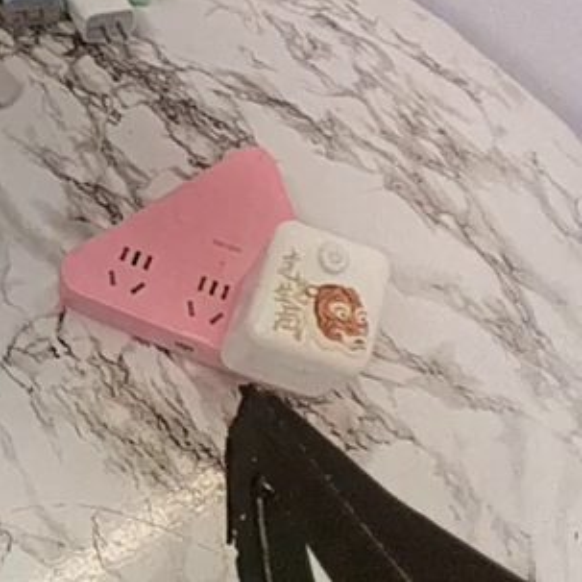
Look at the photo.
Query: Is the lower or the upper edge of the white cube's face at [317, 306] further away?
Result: Upper
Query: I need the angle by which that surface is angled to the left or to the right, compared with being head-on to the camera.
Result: Right by 19°
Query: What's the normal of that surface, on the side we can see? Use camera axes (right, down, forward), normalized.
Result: [0.28, -0.31, -0.91]
